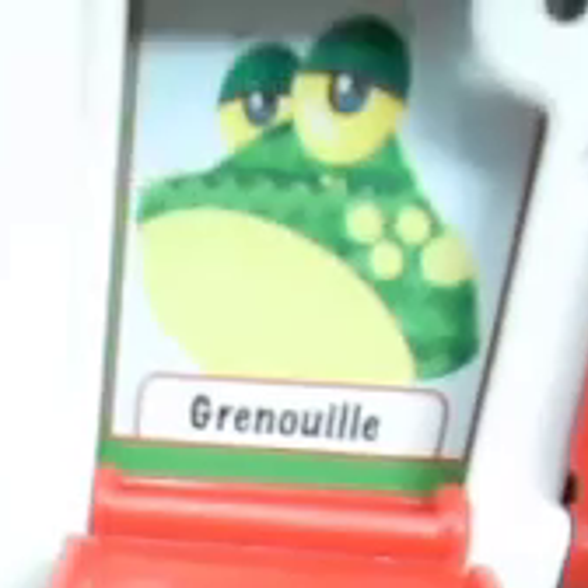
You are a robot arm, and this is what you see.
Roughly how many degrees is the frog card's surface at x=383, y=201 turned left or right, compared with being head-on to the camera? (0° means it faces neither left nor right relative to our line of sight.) 7 degrees right
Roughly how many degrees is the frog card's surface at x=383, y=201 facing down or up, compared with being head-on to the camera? 3 degrees down
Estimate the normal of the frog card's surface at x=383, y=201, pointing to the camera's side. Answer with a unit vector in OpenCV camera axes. x=0.06, y=0.11, z=-0.99
